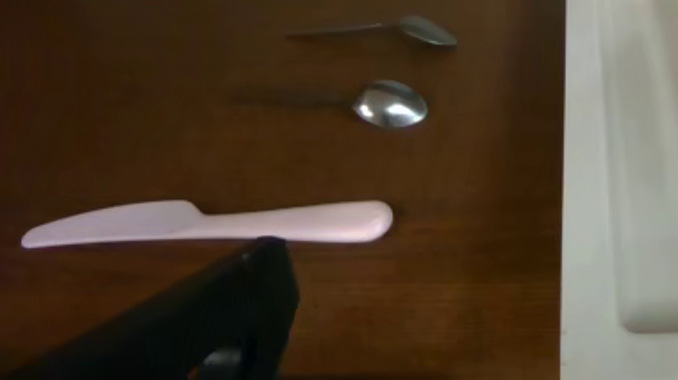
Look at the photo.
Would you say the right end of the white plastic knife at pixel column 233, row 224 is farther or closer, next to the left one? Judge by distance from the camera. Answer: closer
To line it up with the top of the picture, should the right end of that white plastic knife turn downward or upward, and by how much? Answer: 0°
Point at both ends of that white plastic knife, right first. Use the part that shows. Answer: column 391, row 225 and column 26, row 224
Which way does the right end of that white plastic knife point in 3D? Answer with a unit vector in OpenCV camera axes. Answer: x=0.90, y=0.03, z=-0.43
